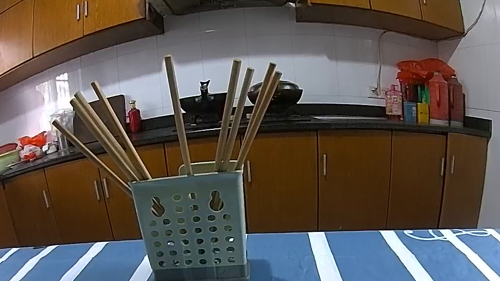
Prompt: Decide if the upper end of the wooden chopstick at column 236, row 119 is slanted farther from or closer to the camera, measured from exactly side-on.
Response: Closer to the camera.

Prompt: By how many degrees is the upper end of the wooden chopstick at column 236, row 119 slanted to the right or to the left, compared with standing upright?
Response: 18 degrees to the right.

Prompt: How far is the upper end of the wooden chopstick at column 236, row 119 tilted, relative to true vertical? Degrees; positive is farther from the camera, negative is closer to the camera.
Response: -22

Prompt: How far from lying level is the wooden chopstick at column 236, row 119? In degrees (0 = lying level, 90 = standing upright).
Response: 63 degrees.

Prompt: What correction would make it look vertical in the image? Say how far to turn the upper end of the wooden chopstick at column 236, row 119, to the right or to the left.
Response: Turn it 15 degrees to the left.

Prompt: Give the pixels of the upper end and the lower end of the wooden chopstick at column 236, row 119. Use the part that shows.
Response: column 251, row 67 and column 222, row 171

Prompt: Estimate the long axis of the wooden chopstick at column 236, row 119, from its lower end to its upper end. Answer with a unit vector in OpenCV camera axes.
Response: [0.26, -0.87, -0.42]

